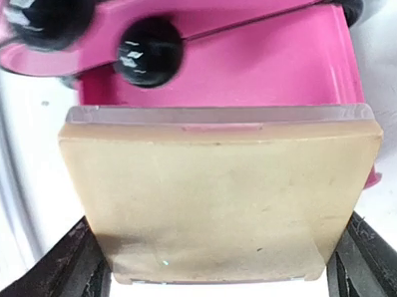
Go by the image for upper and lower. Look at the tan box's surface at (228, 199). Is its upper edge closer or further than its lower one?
Closer

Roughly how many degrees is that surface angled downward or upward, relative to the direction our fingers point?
1 degree up

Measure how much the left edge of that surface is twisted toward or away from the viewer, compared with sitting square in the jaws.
1 degree toward

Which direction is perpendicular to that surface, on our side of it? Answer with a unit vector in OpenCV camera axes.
(-0.03, 0.64, -0.76)

